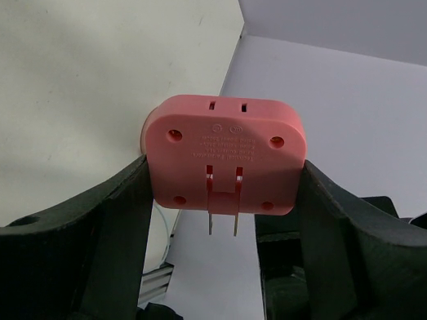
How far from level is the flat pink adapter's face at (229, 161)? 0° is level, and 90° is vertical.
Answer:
71 degrees.
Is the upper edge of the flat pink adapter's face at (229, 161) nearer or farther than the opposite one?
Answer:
Nearer.
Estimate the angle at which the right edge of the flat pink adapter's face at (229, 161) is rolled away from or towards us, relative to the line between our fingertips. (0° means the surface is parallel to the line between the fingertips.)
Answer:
0 degrees.
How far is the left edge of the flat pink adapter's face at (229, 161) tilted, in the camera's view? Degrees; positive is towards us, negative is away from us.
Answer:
-3
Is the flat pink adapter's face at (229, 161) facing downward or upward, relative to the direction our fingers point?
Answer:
Upward.
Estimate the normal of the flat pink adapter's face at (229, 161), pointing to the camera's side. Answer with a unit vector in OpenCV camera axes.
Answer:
(-0.09, 0.63, -0.78)
